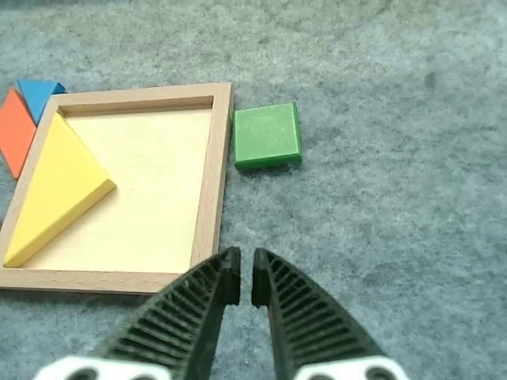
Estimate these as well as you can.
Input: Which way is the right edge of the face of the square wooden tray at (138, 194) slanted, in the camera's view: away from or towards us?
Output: Towards us.
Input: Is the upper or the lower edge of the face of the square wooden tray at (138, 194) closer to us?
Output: The lower edge.
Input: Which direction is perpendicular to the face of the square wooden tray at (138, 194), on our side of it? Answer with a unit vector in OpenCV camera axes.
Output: (-0.19, -0.42, -0.89)
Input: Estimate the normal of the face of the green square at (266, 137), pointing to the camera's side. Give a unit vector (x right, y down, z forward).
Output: (-0.21, -0.41, -0.89)
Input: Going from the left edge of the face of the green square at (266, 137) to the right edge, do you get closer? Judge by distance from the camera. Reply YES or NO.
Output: YES
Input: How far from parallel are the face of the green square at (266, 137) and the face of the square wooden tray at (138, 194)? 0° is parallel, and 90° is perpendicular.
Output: 1°.
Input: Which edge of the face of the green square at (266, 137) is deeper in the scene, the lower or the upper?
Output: The upper edge.
